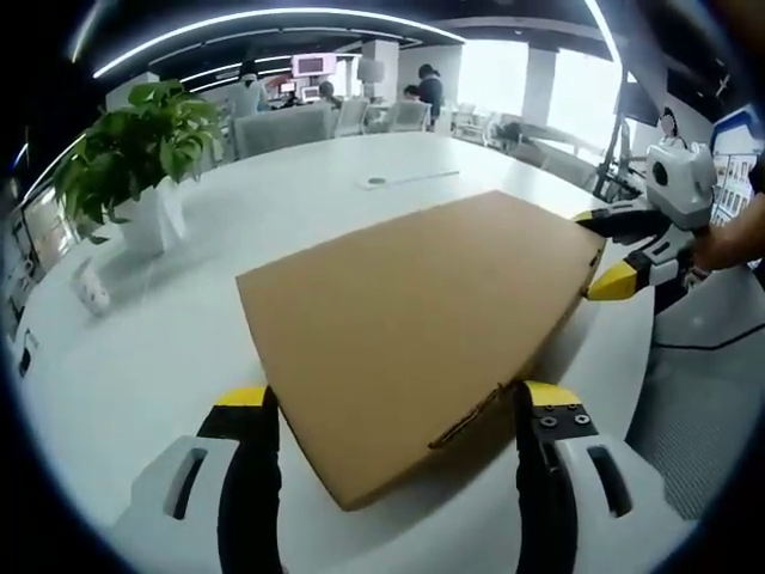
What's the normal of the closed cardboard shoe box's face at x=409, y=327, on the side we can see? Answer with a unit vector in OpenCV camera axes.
(-0.02, -0.75, -0.66)
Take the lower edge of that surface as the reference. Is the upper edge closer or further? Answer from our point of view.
Further
